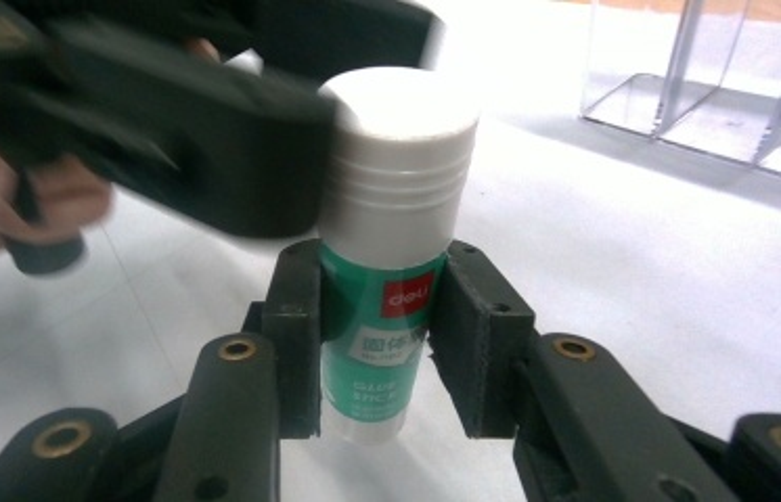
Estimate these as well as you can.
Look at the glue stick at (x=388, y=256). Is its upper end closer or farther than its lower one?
Closer.
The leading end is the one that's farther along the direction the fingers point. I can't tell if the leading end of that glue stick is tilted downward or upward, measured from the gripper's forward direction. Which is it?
Down.
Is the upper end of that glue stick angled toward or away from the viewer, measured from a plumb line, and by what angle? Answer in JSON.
{"direction": "away", "degrees": 4}
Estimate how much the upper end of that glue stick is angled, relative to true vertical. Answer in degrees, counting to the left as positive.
-19
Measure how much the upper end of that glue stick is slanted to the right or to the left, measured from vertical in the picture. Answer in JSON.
{"direction": "right", "degrees": 9}
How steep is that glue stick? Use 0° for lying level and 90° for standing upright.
70 degrees.
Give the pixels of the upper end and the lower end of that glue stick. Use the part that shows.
(x=418, y=69) and (x=356, y=442)
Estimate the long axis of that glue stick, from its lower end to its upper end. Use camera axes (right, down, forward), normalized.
[0.13, -0.79, -0.60]
